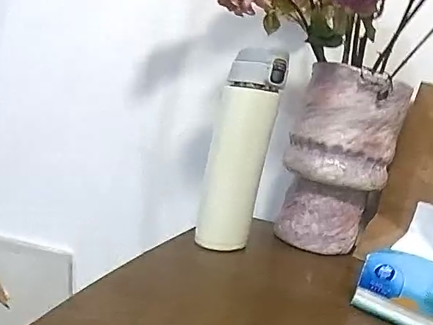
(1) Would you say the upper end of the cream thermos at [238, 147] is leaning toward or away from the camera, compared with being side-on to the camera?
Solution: toward
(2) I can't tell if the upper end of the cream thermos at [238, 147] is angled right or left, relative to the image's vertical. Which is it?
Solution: right
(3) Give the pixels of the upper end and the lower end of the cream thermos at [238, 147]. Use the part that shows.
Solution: [265, 46] and [218, 251]
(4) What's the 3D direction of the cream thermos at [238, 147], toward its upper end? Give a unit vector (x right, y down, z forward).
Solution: (0.14, -0.97, -0.17)
